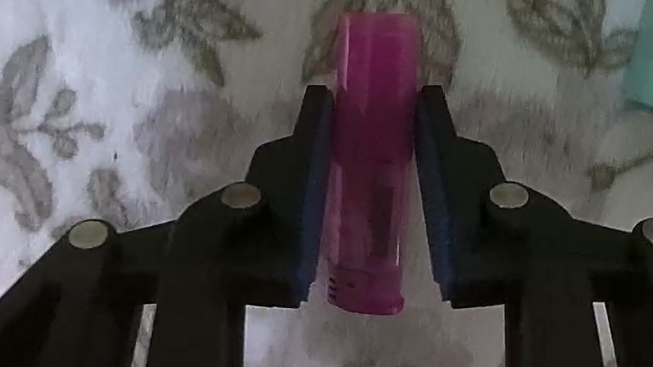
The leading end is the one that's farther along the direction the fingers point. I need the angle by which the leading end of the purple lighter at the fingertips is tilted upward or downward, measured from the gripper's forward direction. 64° upward
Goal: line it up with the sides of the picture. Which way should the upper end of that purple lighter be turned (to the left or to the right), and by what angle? turn it 3° to the left
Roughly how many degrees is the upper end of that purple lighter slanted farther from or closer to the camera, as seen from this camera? 12° closer to the camera
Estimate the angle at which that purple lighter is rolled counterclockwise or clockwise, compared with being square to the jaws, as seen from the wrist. 3° clockwise
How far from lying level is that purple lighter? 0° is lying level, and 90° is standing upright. 4°
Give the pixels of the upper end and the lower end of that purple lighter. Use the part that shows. column 380, row 11 and column 363, row 314
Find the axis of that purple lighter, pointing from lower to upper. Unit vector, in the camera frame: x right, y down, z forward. [0.05, -0.97, -0.23]
